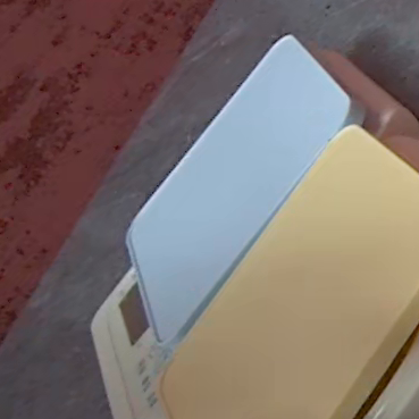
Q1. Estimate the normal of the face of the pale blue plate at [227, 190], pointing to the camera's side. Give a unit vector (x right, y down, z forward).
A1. [-0.84, -0.44, -0.31]

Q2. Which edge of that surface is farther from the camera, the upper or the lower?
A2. Upper

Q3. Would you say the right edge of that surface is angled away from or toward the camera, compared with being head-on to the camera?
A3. Toward

